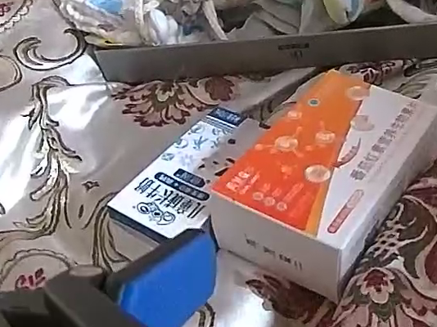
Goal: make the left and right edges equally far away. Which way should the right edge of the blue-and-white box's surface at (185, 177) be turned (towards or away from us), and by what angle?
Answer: Turn it away from us by 3°.
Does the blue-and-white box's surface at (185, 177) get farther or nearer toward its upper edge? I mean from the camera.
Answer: Farther.
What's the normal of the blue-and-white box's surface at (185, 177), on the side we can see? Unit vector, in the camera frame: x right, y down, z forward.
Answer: [0.00, -0.75, -0.66]
